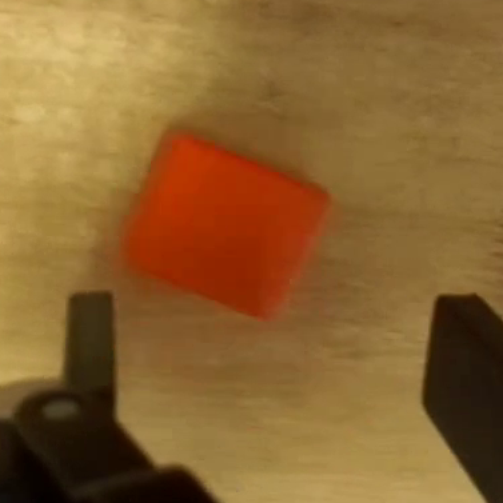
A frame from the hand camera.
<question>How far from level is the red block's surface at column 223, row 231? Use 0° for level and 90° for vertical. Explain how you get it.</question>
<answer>Normal (right, down, forward): x=0.05, y=0.30, z=-0.95
Up: x=0.09, y=0.33, z=-0.94
Result: 3 degrees</answer>
